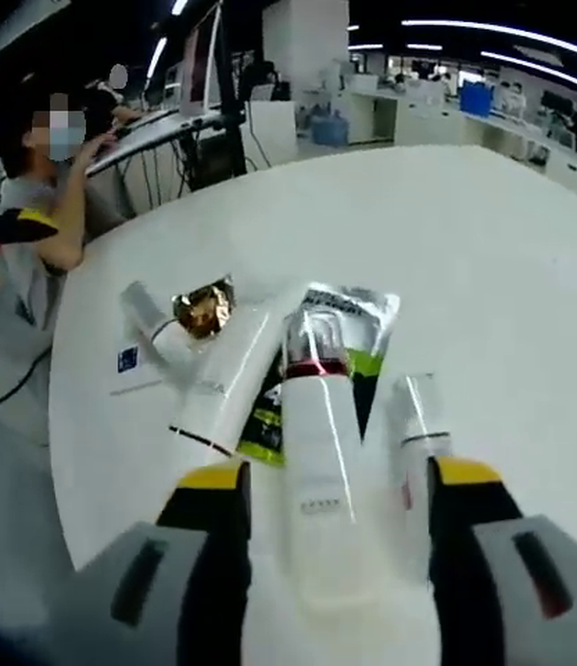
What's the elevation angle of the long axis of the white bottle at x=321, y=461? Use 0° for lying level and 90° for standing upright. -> 0 deg
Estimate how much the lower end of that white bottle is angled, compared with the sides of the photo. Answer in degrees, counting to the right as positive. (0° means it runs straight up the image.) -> 4
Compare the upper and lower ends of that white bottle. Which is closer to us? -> lower
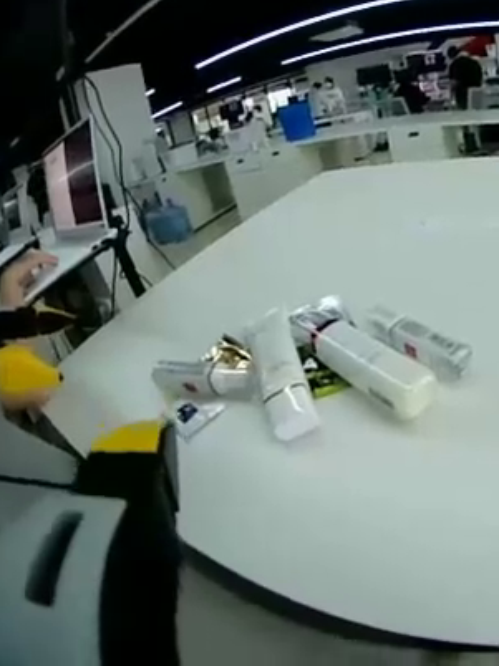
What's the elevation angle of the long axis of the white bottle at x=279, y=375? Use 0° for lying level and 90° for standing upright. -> 1 deg
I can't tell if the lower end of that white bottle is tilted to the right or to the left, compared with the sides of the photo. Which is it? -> right
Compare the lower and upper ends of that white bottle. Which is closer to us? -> lower
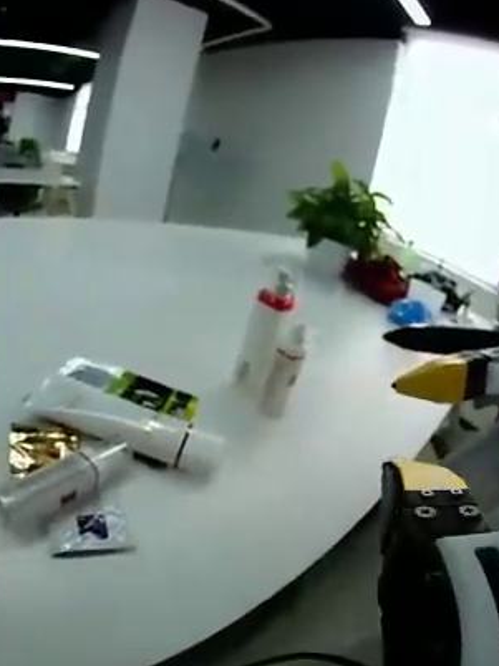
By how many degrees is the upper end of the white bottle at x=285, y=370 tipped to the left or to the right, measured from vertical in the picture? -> 23 deg right
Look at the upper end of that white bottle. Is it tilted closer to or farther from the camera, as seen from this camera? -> closer
